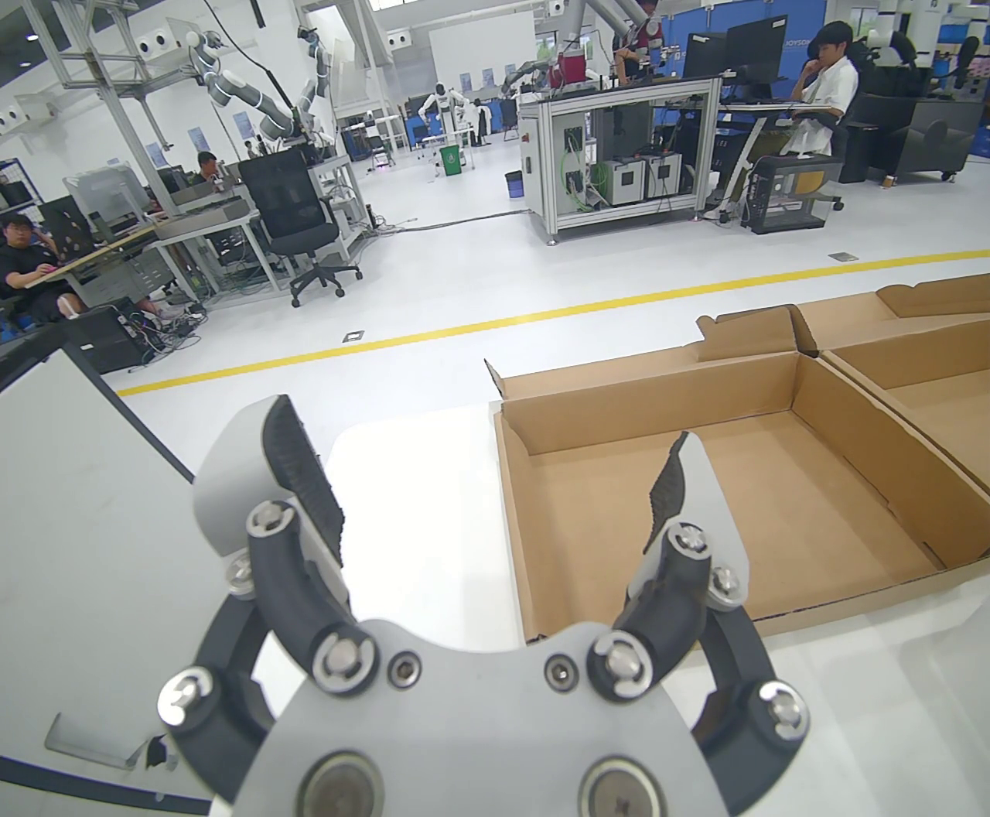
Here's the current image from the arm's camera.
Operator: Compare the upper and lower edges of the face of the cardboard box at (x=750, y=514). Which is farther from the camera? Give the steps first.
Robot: Normal (right, down, forward): [-0.16, -0.76, -0.62]
Result: upper
